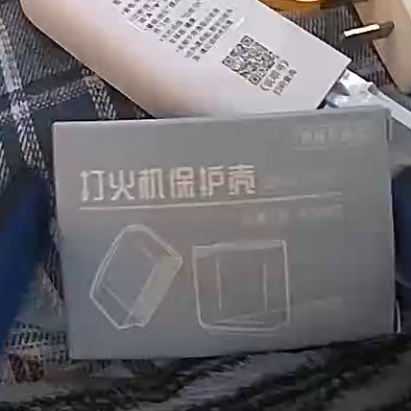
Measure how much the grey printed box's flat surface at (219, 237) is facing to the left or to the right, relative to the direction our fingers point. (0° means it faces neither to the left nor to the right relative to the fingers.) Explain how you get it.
Normal (right, down, forward): (-0.02, 0.04, -1.00)
Fingers: (0.01, -0.55, 0.84)
Result: to the left by 1 deg
